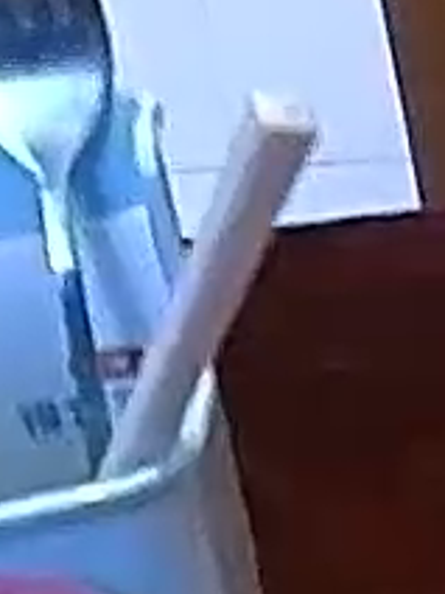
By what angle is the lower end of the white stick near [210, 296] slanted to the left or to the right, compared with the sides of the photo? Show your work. Ends: lower [125, 486]; upper [294, 106]
Result: To the left by 24 degrees.
